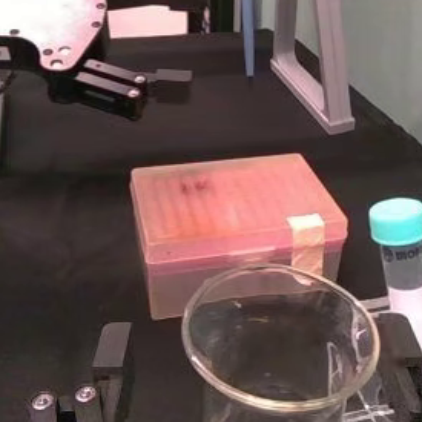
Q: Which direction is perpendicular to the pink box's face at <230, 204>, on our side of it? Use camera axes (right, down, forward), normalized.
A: [0.02, -0.80, -0.61]
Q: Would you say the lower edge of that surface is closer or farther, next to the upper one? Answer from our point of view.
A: Closer
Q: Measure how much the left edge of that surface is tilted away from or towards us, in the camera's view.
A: 4 degrees towards
